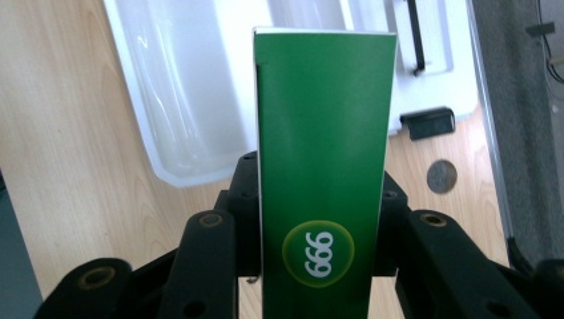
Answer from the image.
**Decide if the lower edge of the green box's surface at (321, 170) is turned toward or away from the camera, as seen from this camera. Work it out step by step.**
Normal (right, down, forward): x=0.02, y=0.28, z=-0.96
Result: away from the camera

